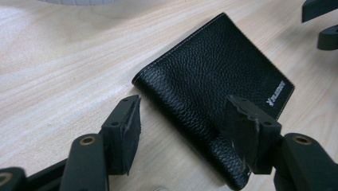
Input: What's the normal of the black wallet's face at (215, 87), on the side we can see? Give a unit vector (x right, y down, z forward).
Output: x=0.30, y=-0.33, z=-0.90
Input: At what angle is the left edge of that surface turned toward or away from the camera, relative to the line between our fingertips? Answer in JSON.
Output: {"direction": "toward", "degrees": 17}
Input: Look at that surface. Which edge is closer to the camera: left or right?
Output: the left edge
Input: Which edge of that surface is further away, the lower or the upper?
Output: the upper edge
